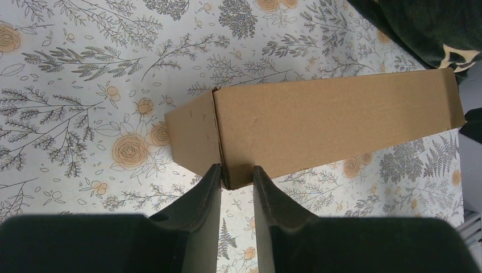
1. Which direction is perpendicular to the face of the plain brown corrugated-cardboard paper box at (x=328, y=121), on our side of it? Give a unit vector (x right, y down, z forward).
[0.40, -0.05, -0.92]
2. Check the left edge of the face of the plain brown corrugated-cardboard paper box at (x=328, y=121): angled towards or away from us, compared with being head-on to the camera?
towards us
